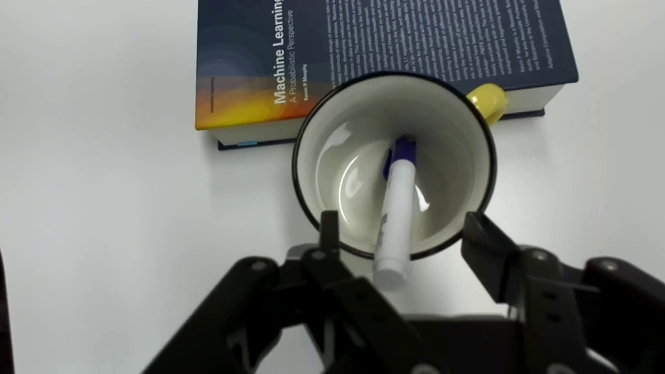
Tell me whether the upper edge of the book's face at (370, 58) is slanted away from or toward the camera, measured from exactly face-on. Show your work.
Normal (right, down, forward): x=-0.15, y=-0.24, z=-0.96
Result: Away
